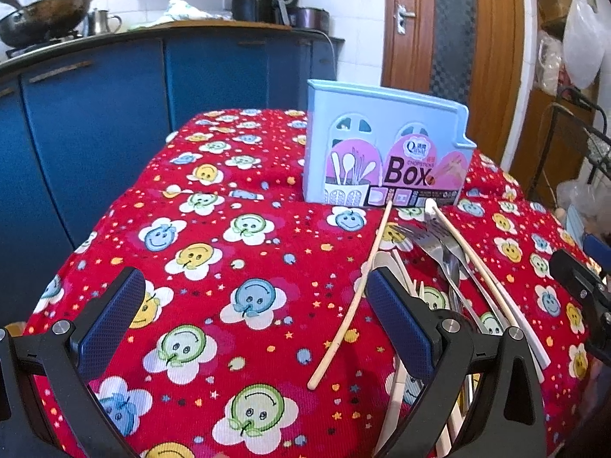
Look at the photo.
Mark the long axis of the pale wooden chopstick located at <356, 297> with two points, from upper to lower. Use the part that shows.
<390, 198> and <311, 390>
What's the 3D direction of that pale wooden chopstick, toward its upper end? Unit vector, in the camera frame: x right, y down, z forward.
x=0.41, y=-0.57, z=0.72
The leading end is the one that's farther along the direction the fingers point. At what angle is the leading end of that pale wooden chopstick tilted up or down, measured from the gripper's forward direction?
19° up
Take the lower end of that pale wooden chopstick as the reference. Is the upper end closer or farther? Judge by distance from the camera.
Farther
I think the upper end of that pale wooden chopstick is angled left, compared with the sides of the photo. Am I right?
No
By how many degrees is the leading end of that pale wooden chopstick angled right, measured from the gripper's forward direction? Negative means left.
34
